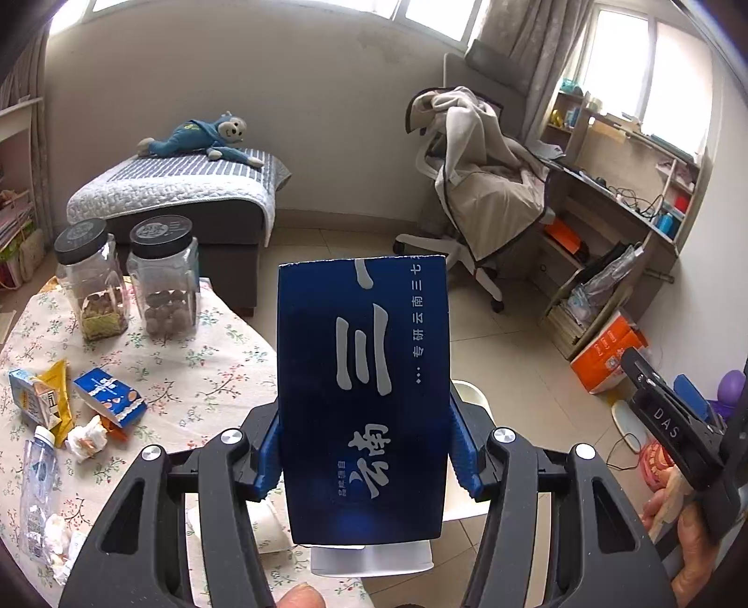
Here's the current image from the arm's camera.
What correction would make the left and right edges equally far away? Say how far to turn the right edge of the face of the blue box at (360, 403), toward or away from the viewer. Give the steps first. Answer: Normal (right, down, forward): (0.06, -0.15, -0.99)
Result: turn it 1° toward the viewer
